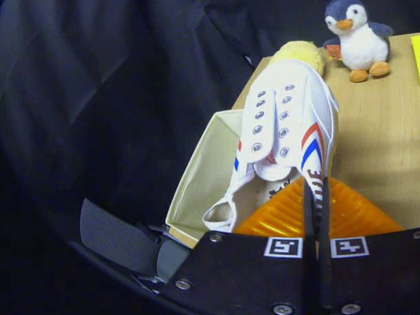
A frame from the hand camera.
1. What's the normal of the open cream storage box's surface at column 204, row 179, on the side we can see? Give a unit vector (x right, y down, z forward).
[0.54, 0.06, -0.84]
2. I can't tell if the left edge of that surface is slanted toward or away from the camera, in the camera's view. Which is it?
toward the camera
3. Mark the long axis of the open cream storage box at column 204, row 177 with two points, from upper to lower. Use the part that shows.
column 236, row 109 and column 180, row 244
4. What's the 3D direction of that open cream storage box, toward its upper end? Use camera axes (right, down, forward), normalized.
[0.39, -0.90, 0.18]
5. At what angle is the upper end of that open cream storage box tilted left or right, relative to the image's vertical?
right by 23 degrees
